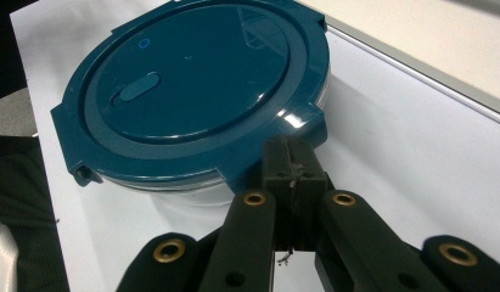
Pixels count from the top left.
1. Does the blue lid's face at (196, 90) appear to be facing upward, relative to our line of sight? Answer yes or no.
Yes.
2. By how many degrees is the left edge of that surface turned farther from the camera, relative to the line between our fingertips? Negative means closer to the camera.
9
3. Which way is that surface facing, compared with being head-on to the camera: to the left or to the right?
To the left.
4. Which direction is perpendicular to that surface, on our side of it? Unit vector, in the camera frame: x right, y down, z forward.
(-0.18, -0.53, -0.83)
